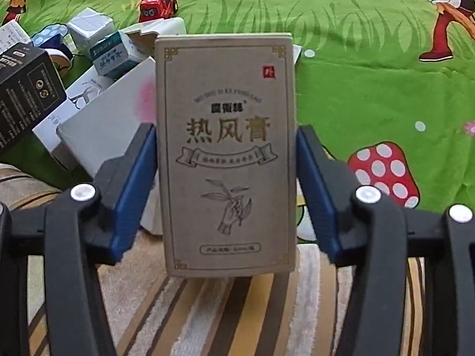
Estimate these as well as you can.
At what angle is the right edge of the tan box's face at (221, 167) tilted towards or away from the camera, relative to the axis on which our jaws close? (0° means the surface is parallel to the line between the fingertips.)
0°

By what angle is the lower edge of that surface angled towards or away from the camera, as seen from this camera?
12° away from the camera

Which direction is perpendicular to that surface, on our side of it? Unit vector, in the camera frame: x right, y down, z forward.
x=0.03, y=0.24, z=-0.97

